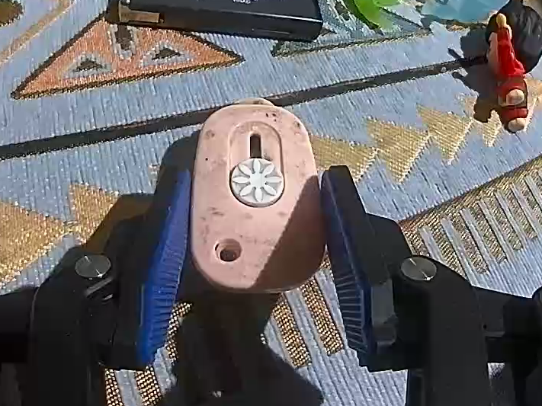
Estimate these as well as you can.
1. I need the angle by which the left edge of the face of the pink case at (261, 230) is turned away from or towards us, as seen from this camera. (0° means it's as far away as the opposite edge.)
Towards by 3 degrees
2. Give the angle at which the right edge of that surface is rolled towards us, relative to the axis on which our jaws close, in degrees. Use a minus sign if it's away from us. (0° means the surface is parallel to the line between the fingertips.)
-1
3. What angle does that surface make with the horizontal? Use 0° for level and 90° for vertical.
13 degrees
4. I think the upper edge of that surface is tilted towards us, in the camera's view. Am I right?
No
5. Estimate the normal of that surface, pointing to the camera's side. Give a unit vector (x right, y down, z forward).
(0.07, -0.26, -0.96)
